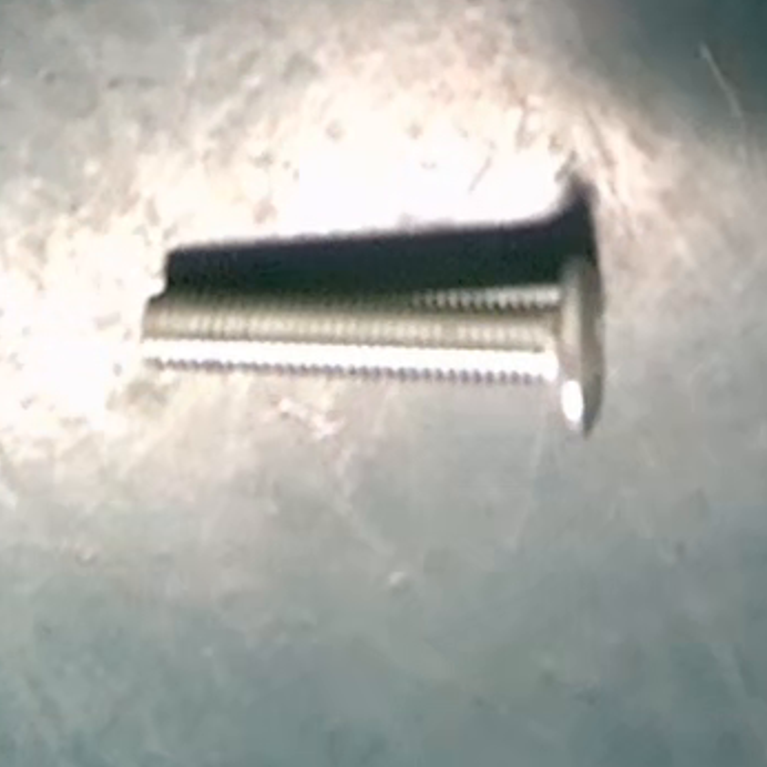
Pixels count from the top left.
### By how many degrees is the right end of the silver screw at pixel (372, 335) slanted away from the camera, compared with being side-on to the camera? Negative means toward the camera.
-1

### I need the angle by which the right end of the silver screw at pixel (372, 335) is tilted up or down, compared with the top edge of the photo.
0 deg.

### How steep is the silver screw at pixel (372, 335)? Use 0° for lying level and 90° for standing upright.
4 deg.

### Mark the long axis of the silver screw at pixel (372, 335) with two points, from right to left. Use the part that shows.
(602, 337) and (141, 333)

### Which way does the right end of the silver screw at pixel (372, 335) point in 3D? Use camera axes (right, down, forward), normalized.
(1.00, 0.01, -0.02)

